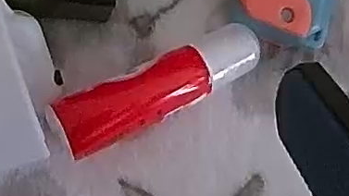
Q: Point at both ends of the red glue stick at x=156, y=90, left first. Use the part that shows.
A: x=53, y=136 and x=257, y=37
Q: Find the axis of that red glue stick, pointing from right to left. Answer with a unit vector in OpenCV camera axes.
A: [-0.85, 0.42, -0.32]
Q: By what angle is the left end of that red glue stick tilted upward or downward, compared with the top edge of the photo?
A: Downward by 26°.
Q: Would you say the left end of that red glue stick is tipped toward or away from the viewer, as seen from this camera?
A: Toward the viewer.
